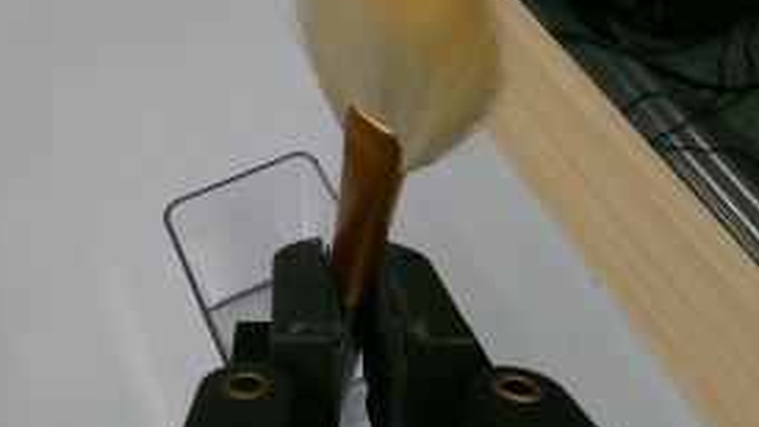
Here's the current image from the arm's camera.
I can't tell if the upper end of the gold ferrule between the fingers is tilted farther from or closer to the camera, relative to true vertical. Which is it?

Farther from the camera

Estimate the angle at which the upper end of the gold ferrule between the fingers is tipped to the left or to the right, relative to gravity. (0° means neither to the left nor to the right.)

0 degrees

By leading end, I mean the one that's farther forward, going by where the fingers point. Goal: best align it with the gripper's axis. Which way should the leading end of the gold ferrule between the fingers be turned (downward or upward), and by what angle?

Turn it 68 degrees upward

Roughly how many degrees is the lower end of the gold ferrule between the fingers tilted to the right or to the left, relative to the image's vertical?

10 degrees to the left

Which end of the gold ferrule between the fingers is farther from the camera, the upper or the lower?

The lower end

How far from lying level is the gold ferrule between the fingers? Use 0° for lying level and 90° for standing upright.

65 degrees

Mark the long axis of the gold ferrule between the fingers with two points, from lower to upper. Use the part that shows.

(x=348, y=306) and (x=383, y=109)

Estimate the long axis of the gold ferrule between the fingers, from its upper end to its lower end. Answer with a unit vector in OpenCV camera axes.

(-0.15, 0.80, 0.58)

